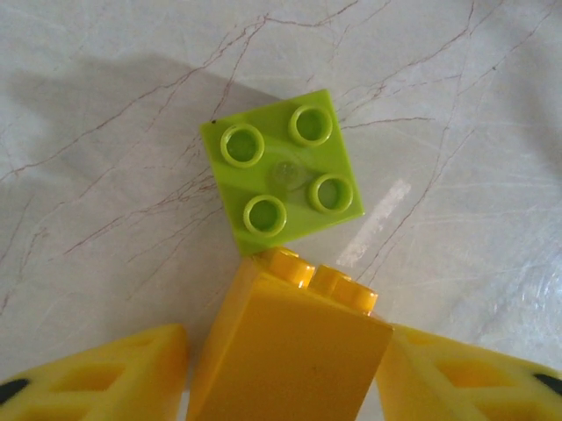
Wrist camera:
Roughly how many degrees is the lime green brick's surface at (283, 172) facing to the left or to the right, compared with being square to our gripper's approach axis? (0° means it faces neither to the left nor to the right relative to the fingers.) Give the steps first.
Normal (right, down, forward): (0.14, 0.06, -0.99)
Fingers: (-0.02, -0.44, 0.90)
Result: 8 degrees right

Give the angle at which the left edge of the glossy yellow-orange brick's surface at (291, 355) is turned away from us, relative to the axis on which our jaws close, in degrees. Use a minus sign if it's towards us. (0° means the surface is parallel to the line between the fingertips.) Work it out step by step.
Normal (right, down, forward): (0.18, 0.04, -0.98)
Line between the fingertips: (1.00, -0.01, 0.01)
Result: -9

